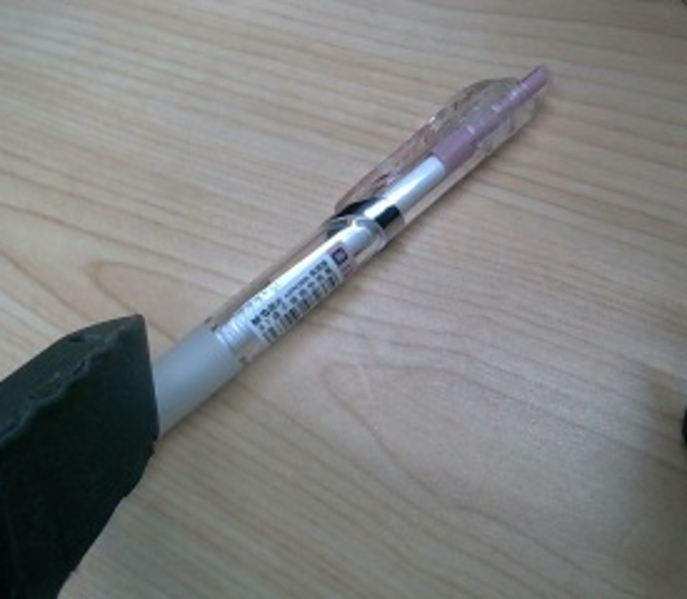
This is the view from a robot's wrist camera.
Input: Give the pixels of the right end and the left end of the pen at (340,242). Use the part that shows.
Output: (540,63) and (145,417)
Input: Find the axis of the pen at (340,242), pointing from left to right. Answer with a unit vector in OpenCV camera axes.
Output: [0.71, -0.67, 0.22]
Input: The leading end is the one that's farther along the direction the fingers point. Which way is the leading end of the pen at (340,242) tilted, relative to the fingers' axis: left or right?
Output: Right.
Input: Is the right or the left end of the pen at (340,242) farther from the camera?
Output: Right.
